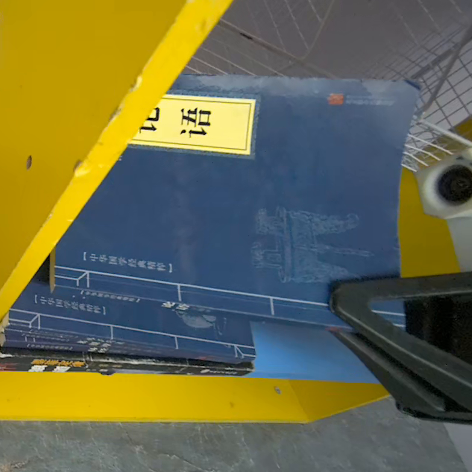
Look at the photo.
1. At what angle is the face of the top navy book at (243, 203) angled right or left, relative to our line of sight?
33 degrees right
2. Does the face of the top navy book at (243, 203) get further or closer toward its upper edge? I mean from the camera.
further
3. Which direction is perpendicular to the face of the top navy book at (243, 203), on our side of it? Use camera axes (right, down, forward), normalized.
[0.52, -0.18, -0.83]
